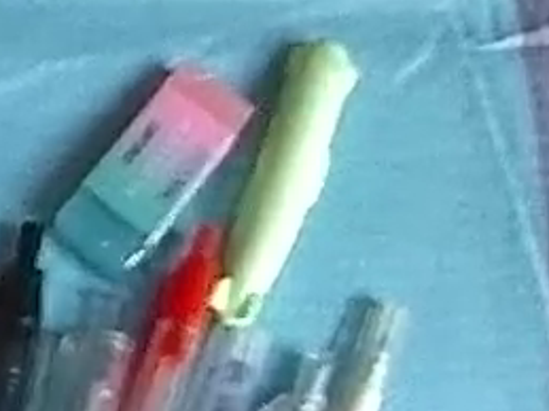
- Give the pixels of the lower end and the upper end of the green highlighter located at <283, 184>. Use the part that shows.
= <227, 323> and <332, 42>
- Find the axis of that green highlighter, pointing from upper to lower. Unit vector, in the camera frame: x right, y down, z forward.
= x=-0.33, y=0.85, z=-0.42
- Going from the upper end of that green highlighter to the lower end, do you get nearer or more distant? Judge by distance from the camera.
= nearer
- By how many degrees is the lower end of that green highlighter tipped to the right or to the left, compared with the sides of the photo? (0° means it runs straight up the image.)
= left by 20°
